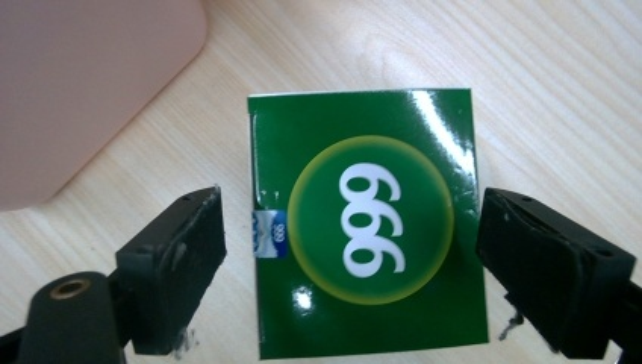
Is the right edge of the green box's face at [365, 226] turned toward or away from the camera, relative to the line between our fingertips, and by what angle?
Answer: 1 degree away from the camera
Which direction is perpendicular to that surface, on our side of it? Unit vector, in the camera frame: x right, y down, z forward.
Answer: x=0.03, y=-0.04, z=-1.00
